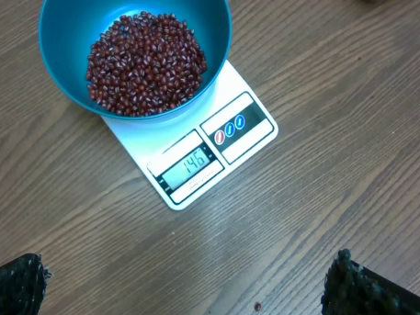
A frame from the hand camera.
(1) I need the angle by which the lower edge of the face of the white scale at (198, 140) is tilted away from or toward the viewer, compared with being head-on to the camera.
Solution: Toward by 7°
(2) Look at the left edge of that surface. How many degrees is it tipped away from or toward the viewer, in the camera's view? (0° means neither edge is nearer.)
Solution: Toward by 6°
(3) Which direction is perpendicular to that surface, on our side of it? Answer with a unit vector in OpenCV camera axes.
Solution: x=0.14, y=-0.07, z=-0.99
